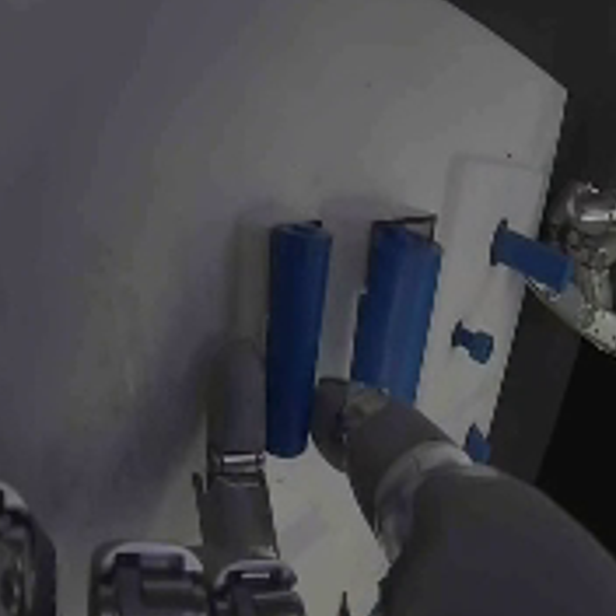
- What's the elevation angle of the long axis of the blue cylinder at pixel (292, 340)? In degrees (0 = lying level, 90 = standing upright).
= 5°
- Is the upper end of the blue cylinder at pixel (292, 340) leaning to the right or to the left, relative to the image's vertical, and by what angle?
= 4° to the right
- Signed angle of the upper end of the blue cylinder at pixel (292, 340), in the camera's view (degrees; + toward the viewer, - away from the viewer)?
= 15
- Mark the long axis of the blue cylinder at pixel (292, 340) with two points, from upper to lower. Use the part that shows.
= (301, 220) and (284, 457)
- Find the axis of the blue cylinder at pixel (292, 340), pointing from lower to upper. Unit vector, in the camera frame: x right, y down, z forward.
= x=0.10, y=-0.98, z=-0.19
